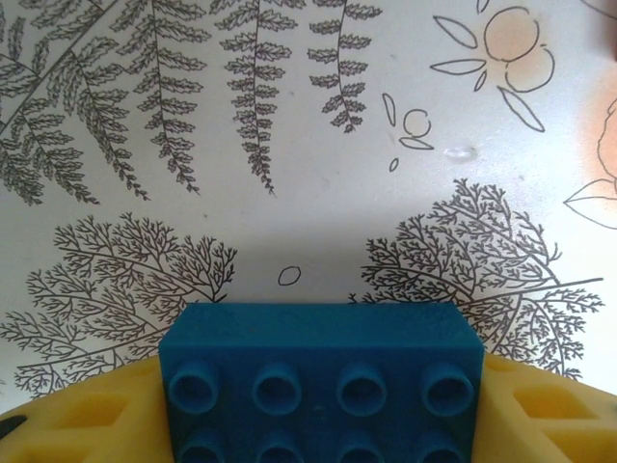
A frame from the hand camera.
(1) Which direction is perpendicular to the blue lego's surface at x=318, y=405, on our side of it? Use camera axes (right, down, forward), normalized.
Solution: x=-0.04, y=0.22, z=-0.98
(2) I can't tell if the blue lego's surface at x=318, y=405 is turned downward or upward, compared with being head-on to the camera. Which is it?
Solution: down
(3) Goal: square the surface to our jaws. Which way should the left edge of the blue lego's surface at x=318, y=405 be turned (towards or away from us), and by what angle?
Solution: turn it towards us by 1°
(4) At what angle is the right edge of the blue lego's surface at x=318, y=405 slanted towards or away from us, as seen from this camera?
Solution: towards by 1°
